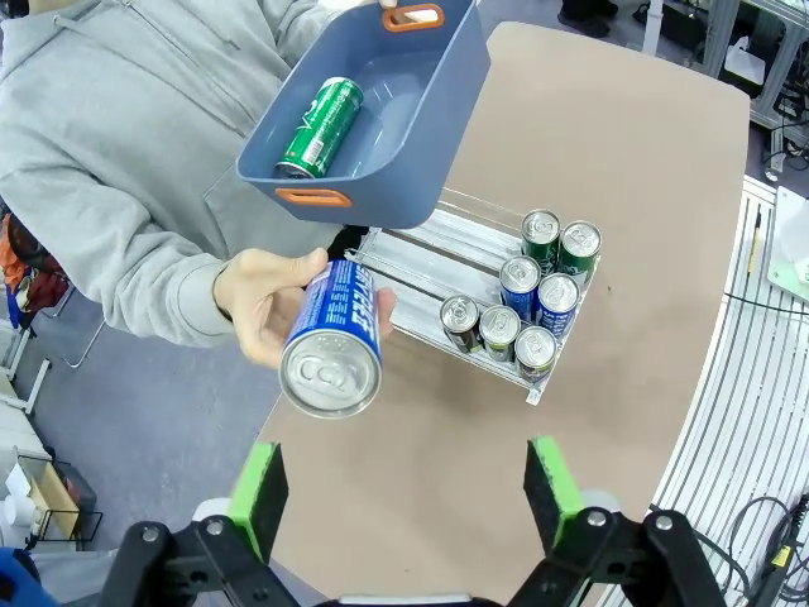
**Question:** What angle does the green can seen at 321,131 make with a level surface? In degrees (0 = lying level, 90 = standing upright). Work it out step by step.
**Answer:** Ends: upper 352,80; lower 292,183
Axis, lower to upper (right, down, forward): (0.36, -0.90, 0.26)
Up: (-0.24, -0.32, -0.91)
Result: 2°

